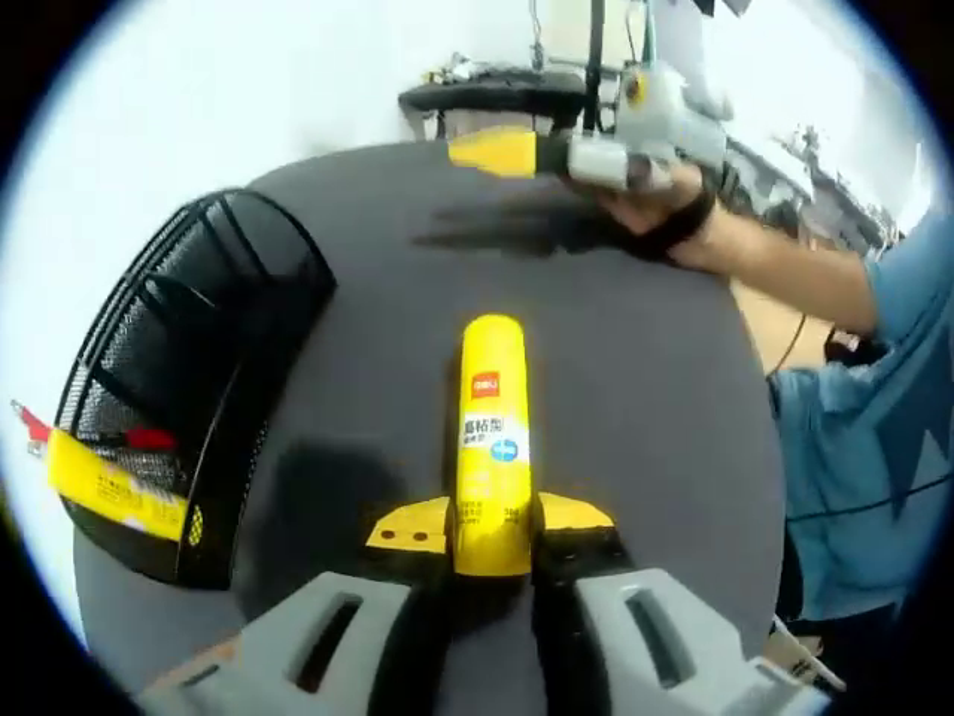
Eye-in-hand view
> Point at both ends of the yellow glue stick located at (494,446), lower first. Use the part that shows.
(491,577) and (496,314)
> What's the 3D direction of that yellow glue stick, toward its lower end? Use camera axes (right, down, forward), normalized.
(-0.04, 0.82, -0.57)
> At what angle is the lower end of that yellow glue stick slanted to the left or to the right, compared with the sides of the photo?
1° left
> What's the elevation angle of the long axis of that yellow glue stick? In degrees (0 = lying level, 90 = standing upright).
2°
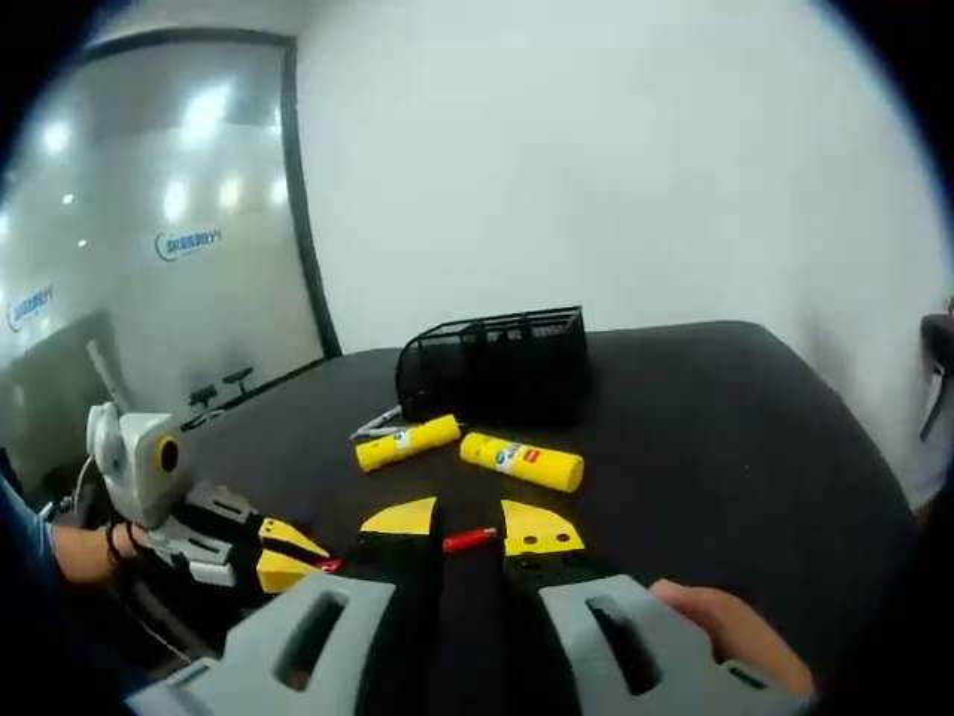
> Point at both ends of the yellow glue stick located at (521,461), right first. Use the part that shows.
(582,476) and (461,444)
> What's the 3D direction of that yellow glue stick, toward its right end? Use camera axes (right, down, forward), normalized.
(0.73, 0.03, -0.68)
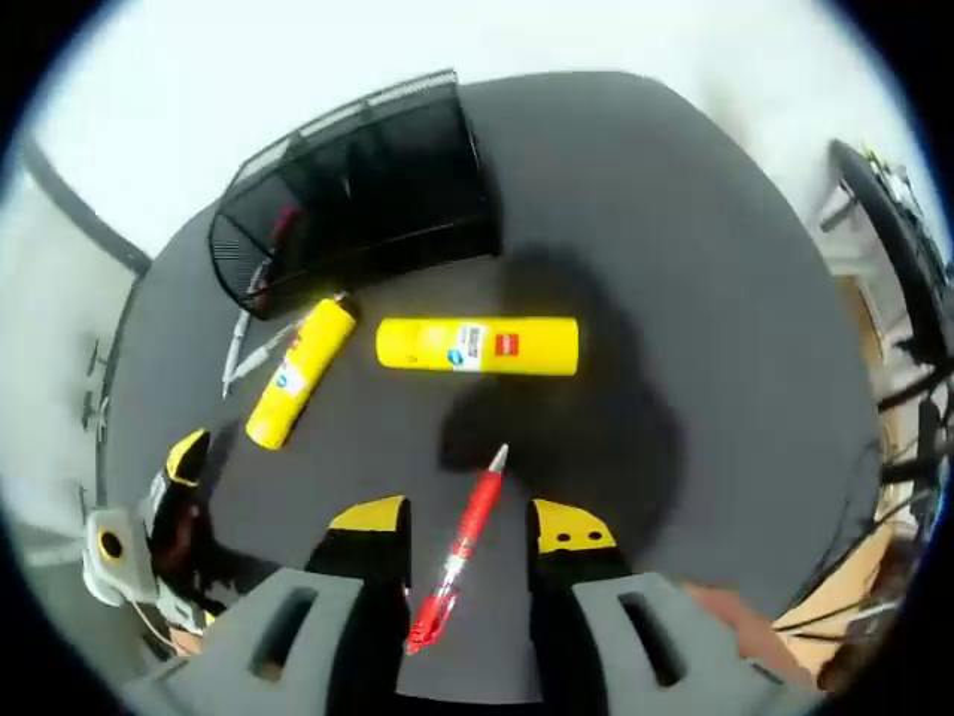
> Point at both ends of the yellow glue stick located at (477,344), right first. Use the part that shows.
(577,347) and (376,343)
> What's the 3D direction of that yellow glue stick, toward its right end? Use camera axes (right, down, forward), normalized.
(0.97, 0.03, -0.23)
